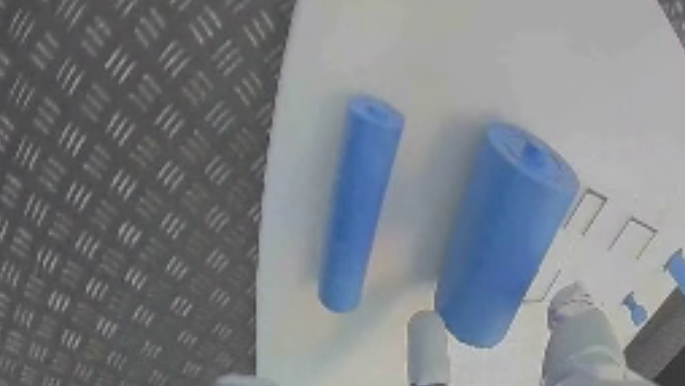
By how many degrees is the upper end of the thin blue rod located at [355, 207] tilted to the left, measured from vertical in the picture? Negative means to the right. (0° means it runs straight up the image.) -11
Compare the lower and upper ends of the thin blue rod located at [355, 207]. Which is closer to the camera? upper
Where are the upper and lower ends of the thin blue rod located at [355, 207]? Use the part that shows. [377, 100] and [338, 312]
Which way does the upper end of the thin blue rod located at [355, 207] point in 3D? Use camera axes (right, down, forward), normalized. (0.18, -0.90, -0.39)
